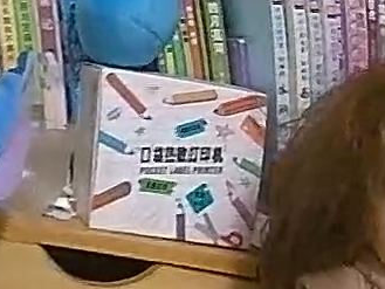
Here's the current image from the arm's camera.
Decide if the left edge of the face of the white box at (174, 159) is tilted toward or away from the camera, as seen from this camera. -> toward
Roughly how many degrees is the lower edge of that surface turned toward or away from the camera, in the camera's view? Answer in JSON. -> {"direction": "away", "degrees": 8}
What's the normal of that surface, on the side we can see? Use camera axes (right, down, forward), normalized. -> [0.35, 0.11, -0.93]
